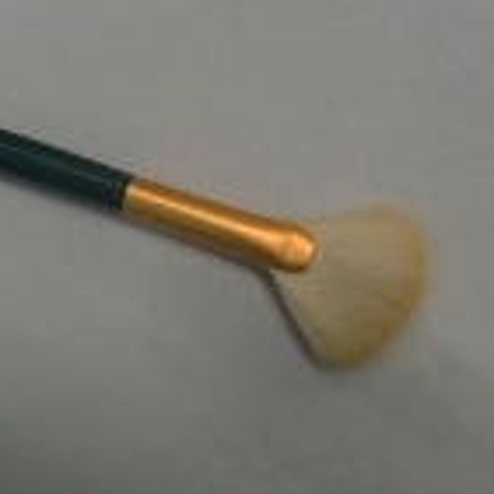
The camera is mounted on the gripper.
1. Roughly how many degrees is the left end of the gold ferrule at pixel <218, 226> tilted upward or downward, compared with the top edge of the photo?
19° up
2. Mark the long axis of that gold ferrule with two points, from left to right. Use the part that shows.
<125, 194> and <313, 258>
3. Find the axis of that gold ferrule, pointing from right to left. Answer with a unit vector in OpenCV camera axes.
(-0.95, -0.32, -0.03)
